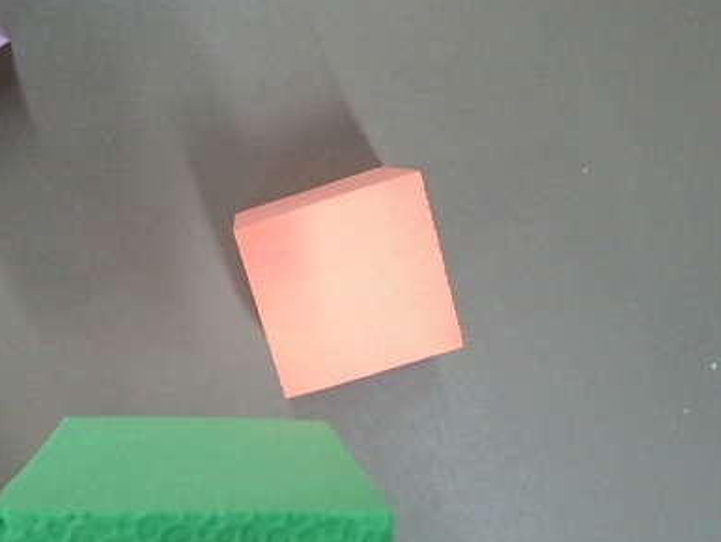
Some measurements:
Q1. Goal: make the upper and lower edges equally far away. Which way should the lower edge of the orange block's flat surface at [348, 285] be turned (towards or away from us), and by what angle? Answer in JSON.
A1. {"turn": "towards", "degrees": 10}

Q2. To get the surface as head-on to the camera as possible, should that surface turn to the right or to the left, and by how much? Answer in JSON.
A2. {"turn": "left", "degrees": 7}

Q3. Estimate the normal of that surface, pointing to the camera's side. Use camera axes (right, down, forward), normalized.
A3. (0.13, 0.15, -0.98)

